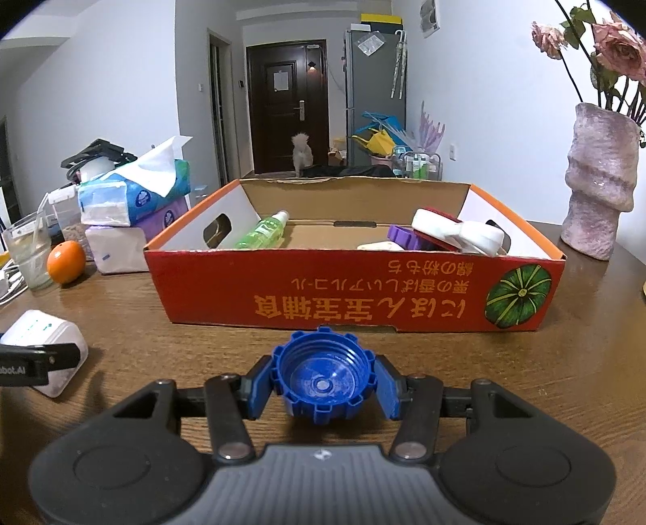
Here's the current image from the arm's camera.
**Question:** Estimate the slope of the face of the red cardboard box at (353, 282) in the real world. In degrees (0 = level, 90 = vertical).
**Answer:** 88 degrees

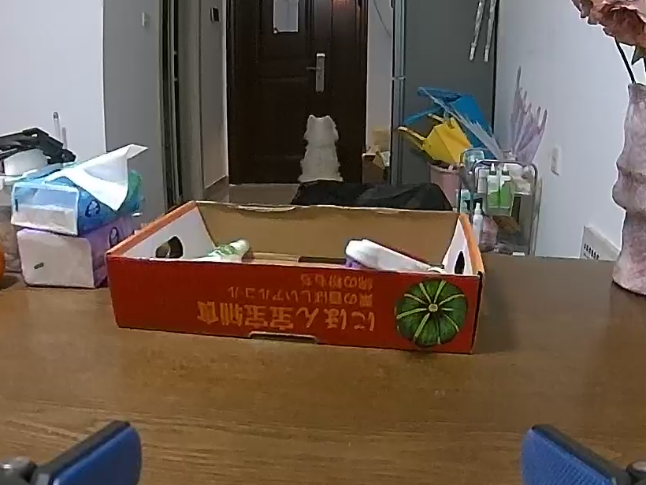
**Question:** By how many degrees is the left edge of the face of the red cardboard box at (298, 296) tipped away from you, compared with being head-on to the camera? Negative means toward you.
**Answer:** 12

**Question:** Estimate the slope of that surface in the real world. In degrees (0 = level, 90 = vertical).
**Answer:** 88 degrees

